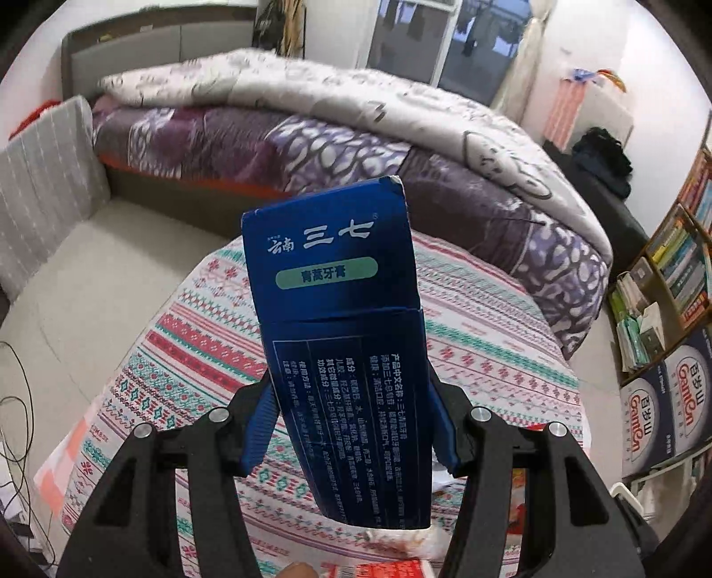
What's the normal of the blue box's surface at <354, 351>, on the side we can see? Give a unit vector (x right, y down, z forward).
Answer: [-0.18, 0.13, -0.98]
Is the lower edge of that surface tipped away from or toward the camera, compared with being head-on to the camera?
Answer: Away from the camera
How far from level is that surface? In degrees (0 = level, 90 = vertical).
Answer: 50°
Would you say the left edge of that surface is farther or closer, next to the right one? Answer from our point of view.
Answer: Farther
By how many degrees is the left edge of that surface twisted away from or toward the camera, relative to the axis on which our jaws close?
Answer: Away from the camera by 12°
